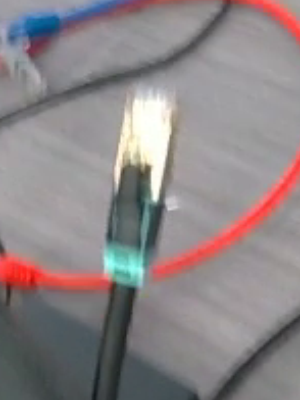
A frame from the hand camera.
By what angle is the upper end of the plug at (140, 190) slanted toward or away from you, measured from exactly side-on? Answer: away by 1 degree
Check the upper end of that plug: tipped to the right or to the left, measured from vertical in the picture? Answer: right
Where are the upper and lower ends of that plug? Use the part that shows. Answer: (156, 90) and (125, 285)
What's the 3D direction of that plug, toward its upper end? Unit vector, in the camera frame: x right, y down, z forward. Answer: (0.16, -0.99, 0.01)
